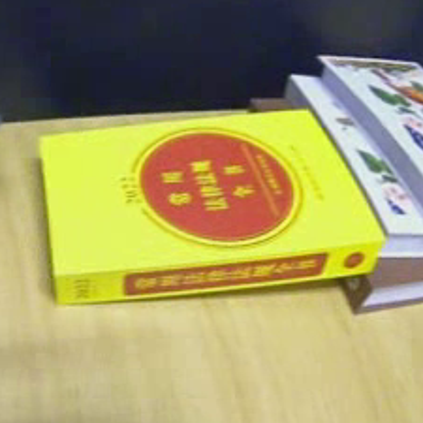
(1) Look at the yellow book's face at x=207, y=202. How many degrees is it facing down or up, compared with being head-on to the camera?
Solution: 44° up.
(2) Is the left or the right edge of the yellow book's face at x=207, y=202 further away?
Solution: Right.
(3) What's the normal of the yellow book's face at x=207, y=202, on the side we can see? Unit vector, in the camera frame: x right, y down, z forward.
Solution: x=0.11, y=-0.68, z=-0.73
